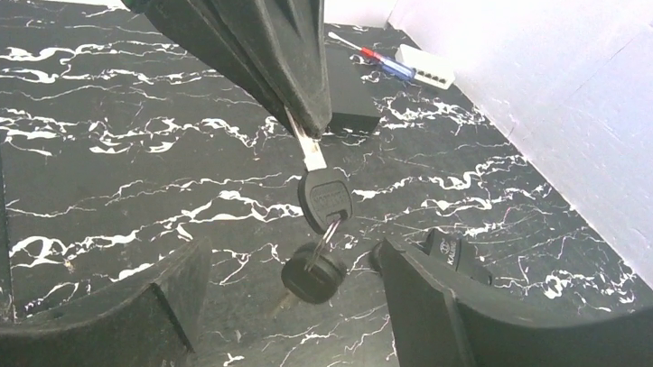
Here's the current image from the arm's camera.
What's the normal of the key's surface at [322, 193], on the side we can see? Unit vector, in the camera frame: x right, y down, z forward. x=0.61, y=-0.36, z=-0.71
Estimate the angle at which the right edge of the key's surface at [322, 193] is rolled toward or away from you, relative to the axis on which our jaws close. Away by 33°.
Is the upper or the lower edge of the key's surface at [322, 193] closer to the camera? Lower.
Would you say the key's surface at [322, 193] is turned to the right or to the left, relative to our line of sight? Right.
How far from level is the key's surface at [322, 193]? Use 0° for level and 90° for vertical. 21°.
